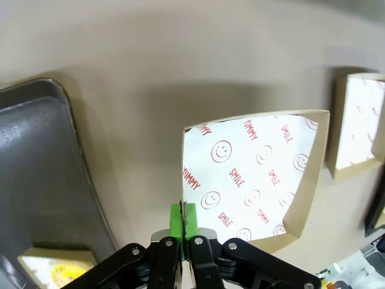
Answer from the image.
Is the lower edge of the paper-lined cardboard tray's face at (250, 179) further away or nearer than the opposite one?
further away

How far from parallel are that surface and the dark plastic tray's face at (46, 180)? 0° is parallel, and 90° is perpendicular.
11°

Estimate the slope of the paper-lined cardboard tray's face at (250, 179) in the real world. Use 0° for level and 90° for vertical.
10°

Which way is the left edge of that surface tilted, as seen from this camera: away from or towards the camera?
towards

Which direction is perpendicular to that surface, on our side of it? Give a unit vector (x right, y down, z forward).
(0.32, 0.27, -0.91)

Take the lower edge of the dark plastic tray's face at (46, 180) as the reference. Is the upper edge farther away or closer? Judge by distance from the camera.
closer

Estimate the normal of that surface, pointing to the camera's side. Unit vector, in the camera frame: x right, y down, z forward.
(0.16, 0.37, -0.92)

